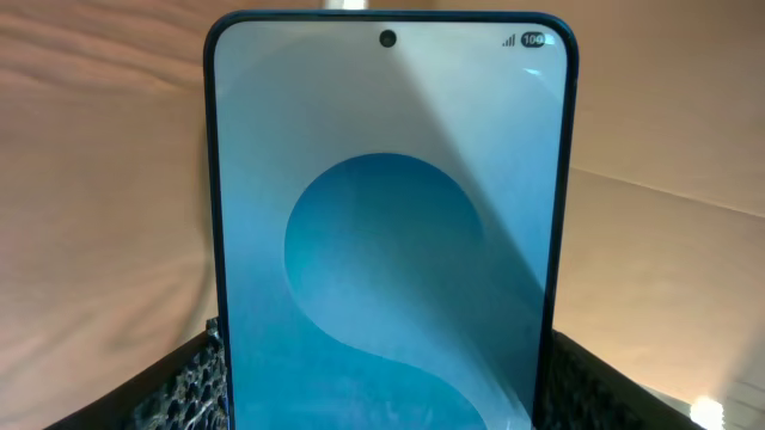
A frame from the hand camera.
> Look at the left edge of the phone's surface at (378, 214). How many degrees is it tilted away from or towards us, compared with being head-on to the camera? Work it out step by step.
Normal (right, down, forward): x=-0.03, y=0.19, z=-0.98
Result: Away from us by 2 degrees
